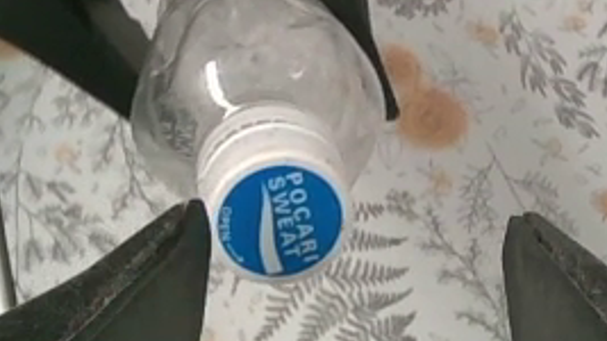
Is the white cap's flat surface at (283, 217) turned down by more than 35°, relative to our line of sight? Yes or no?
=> No.
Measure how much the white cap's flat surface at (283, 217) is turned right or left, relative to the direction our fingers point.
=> Right by 14°.
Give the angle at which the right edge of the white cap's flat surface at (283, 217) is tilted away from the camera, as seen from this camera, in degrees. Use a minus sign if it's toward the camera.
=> 8
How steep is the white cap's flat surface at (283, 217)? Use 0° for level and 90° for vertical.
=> 51°.
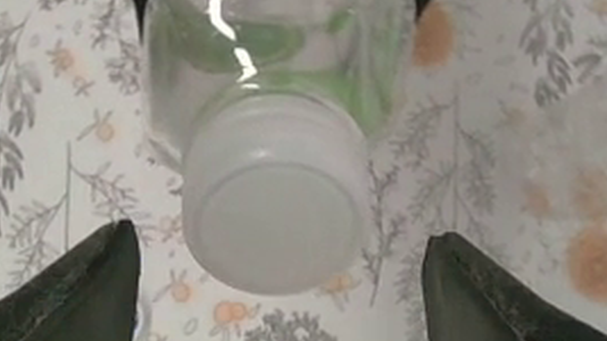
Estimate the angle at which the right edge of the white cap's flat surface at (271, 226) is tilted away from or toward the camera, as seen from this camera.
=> Away from the camera by 4°.
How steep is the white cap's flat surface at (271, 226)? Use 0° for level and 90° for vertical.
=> 43°.
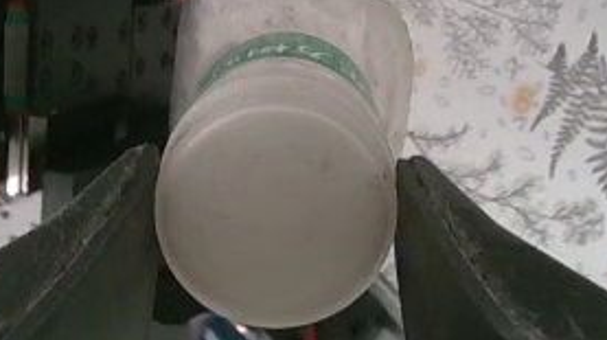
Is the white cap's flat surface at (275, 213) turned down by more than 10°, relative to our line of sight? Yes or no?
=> Yes.
